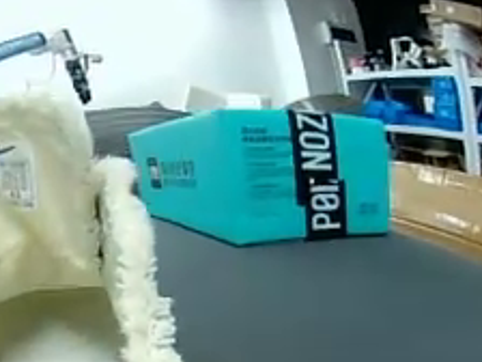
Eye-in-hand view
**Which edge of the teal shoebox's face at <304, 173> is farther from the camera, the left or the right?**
Right

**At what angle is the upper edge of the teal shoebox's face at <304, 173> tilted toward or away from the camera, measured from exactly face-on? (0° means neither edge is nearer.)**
4° toward

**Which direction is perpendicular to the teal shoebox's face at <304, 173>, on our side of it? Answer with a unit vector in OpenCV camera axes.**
[0.47, 0.06, -0.88]

